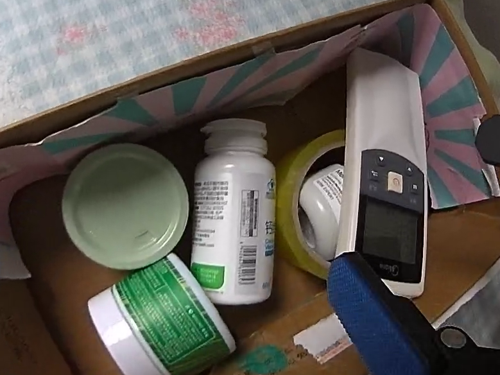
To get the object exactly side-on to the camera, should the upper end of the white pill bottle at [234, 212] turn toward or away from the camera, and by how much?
Turn it toward the camera by 5 deg.
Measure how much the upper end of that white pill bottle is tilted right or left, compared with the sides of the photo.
Right by 1 deg.
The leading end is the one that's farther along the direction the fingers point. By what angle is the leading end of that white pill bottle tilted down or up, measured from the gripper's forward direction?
Up by 60 deg.
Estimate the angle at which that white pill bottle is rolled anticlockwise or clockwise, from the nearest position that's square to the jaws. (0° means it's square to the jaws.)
Clockwise by 2 deg.
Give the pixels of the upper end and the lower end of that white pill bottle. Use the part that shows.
[233, 119] and [231, 306]
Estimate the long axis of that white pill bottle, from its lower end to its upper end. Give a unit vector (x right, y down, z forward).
(-0.01, -0.99, 0.14)
